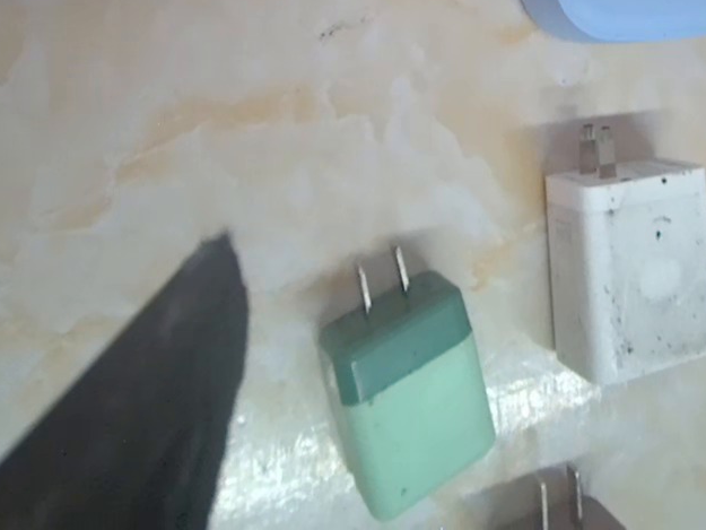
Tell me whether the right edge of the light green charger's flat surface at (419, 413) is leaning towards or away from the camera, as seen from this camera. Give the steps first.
Normal (right, down, forward): [0.28, 0.25, -0.93]
Result: Away from the camera

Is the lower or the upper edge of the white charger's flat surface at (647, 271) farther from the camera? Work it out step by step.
Normal (right, down, forward): [0.26, 0.22, -0.94]
Result: The lower edge

